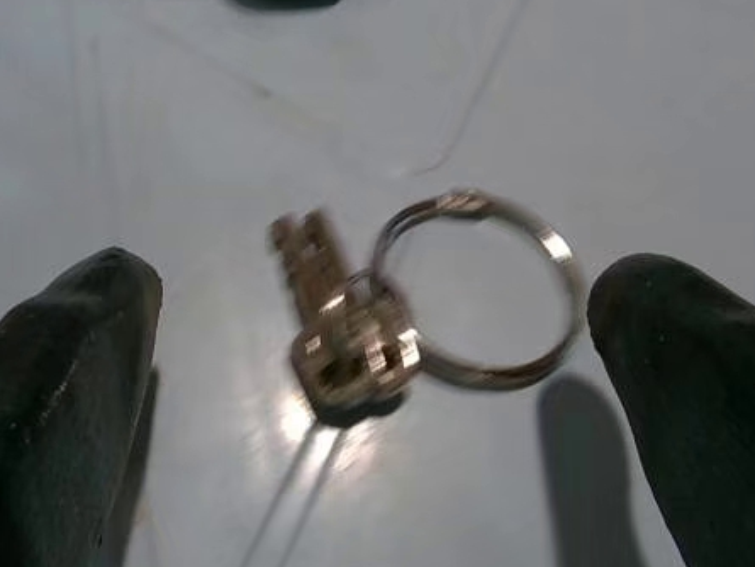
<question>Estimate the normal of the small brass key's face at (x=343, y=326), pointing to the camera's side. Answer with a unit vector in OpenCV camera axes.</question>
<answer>x=0.10, y=-0.52, z=-0.85</answer>
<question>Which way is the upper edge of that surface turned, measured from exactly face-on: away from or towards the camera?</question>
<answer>Away from the camera</answer>
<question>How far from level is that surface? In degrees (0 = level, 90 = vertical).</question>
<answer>4°</answer>
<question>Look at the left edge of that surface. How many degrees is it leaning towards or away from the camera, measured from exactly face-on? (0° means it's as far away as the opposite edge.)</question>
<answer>Towards the camera by 4°</answer>
